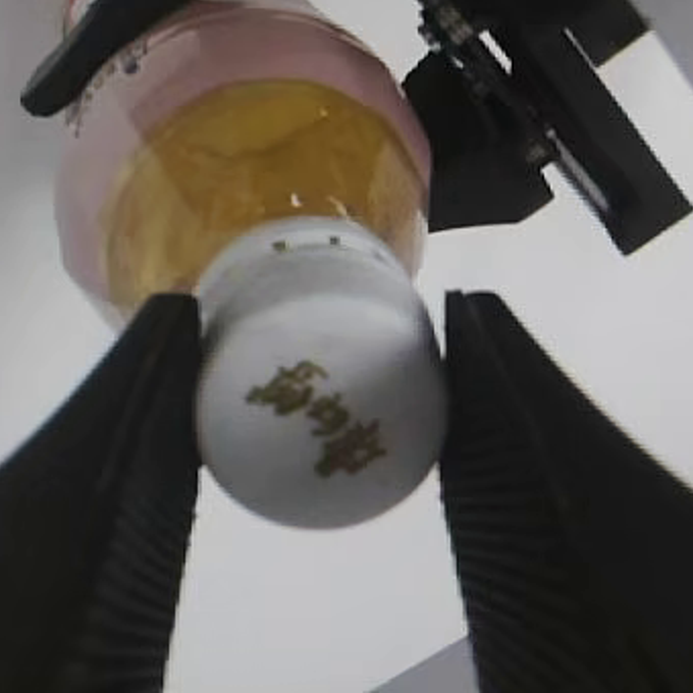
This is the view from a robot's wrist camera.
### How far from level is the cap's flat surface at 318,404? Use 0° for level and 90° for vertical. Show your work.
Normal (right, down, forward): x=0.14, y=0.34, z=-0.93
Up: x=0.63, y=0.34, z=-0.69
Result: 32°.

